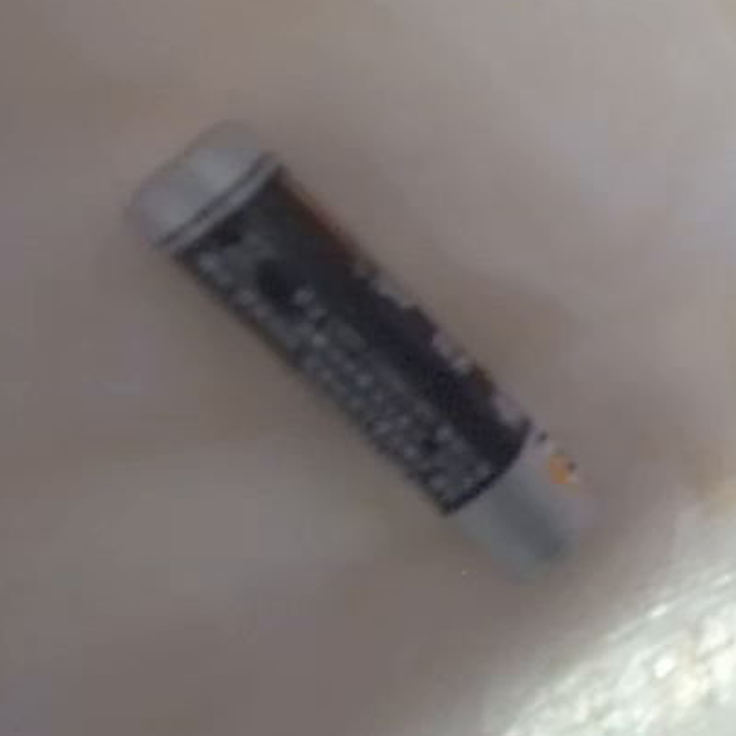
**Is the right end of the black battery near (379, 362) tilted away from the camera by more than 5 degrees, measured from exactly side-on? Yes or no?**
yes

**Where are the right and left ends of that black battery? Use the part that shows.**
(569, 548) and (171, 159)

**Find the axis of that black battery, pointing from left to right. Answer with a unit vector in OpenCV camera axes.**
(0.68, 0.69, 0.24)

